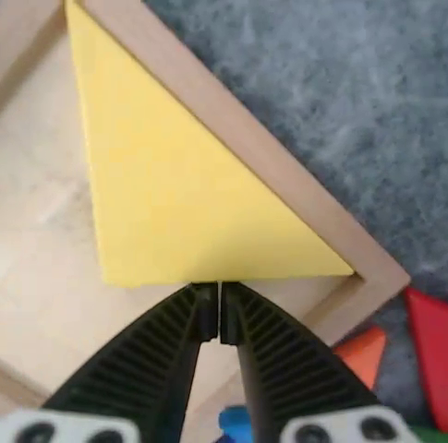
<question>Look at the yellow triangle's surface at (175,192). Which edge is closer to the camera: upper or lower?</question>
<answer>upper</answer>
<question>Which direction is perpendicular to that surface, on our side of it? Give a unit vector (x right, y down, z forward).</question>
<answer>(0.04, 0.31, -0.95)</answer>
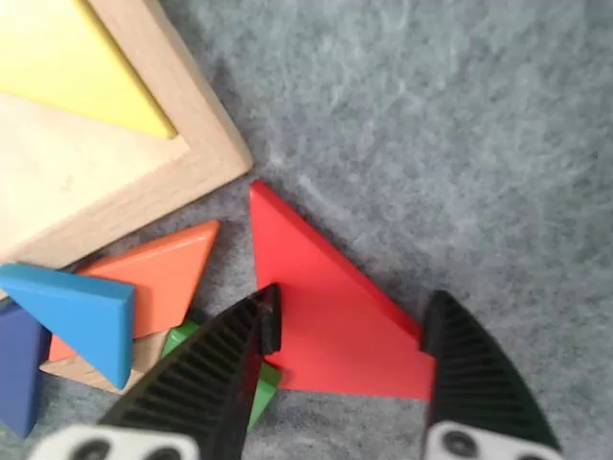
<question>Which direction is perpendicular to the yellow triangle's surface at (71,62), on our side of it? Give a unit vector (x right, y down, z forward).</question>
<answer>(-0.02, 0.46, -0.89)</answer>
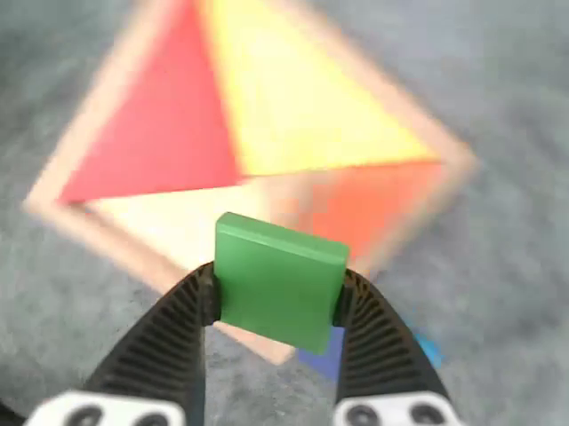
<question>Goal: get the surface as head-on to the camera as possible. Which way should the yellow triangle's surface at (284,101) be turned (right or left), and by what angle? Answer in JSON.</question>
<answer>{"turn": "right", "degrees": 1}</answer>
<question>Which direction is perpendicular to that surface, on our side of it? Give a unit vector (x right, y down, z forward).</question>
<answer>(-0.02, 0.35, -0.94)</answer>
